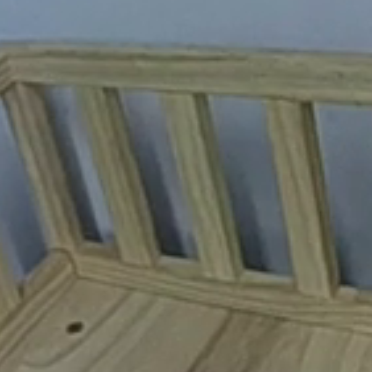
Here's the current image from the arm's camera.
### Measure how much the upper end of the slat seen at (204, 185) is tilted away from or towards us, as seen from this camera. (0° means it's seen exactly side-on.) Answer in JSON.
{"direction": "towards", "degrees": 27}

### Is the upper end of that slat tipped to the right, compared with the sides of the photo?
No.

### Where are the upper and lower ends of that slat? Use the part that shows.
(182, 89) and (227, 281)

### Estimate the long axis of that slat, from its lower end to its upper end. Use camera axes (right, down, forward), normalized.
[-0.21, -0.87, -0.44]

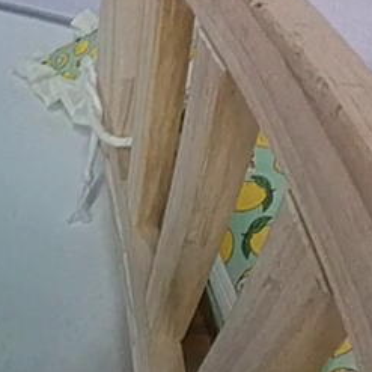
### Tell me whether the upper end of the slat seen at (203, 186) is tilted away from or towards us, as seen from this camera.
Towards.

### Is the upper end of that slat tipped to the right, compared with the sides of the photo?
Yes.

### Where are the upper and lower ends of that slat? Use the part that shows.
(232, 37) and (162, 332)

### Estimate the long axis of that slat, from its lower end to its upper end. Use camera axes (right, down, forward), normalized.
[0.16, -0.72, -0.67]

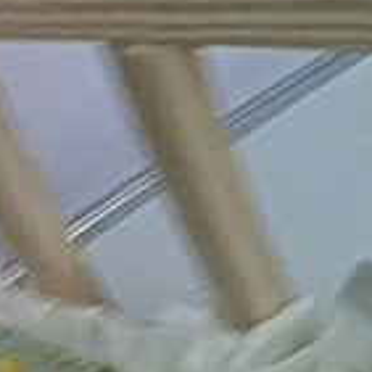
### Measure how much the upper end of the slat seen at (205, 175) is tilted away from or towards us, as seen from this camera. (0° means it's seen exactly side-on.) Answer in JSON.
{"direction": "towards", "degrees": 36}

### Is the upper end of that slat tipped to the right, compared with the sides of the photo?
No.

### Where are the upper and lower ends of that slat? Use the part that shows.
(148, 31) and (268, 316)

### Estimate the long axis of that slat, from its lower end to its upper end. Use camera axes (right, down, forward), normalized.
[-0.34, -0.75, -0.57]

